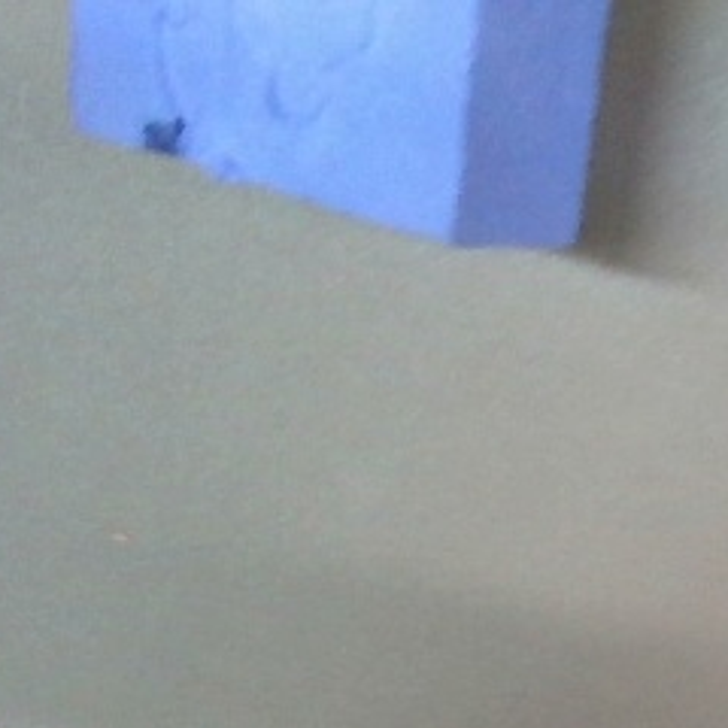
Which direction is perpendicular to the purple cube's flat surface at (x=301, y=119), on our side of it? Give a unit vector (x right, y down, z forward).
[-0.48, 0.15, -0.87]
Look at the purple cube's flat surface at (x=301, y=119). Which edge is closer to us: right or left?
Right.
